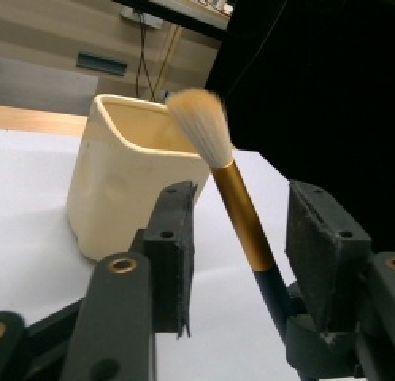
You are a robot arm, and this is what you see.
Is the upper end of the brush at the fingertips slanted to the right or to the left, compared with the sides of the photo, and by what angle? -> 22 degrees left
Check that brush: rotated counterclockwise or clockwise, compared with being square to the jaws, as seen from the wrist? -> CCW
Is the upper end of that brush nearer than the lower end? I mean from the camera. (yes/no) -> yes
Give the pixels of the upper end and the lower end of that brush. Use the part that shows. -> <189, 87> and <292, 335>
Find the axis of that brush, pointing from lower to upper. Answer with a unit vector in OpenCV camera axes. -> (-0.38, -0.80, -0.46)
